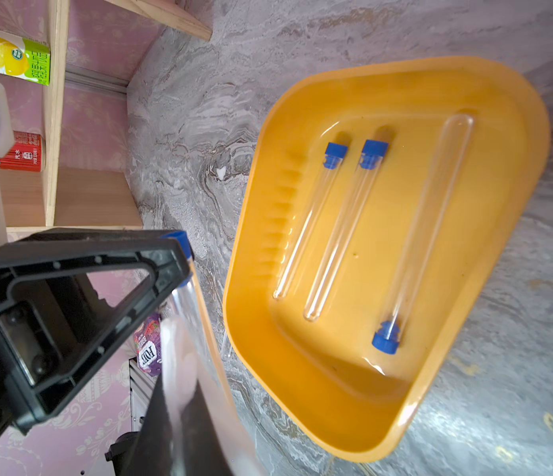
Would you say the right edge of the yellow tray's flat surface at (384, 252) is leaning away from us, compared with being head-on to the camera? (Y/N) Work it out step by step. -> Normal (right, down, forward): (-0.63, 0.04, -0.78)
Result: N
